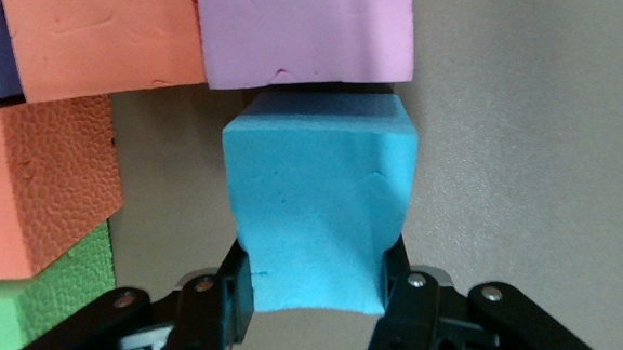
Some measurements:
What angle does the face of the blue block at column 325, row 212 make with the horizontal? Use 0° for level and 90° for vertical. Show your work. Normal (right, down, forward): [-0.10, 0.42, -0.90]
Up: [-0.12, 0.33, -0.94]
Result: 6 degrees
